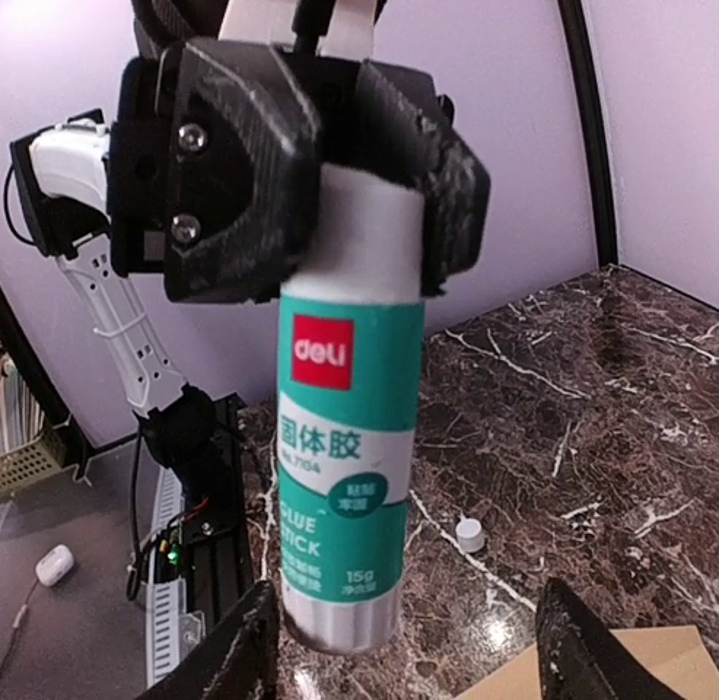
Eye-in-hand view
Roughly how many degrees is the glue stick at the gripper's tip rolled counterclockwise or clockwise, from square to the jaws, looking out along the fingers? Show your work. Ends: upper (367, 168); lower (339, 653)
Axis, lower to upper (right, down, forward): (0.07, -0.98, -0.20)
Fingers: (0.09, -0.43, 0.90)
Result: Clockwise by 6°.
